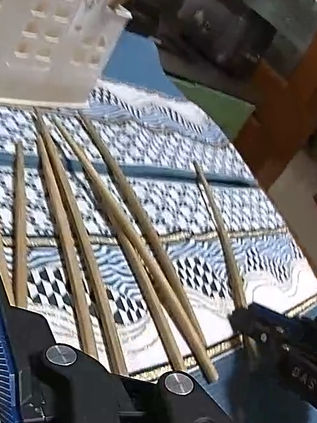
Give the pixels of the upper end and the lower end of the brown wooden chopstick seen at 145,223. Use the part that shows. 79,113 and 200,338
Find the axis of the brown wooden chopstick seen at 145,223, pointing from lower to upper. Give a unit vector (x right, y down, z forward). x=-0.48, y=-0.77, z=0.41
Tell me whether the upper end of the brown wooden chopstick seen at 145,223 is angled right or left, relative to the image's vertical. left
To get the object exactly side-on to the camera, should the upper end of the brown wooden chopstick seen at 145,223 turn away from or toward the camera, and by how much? turn it toward the camera by 27 degrees
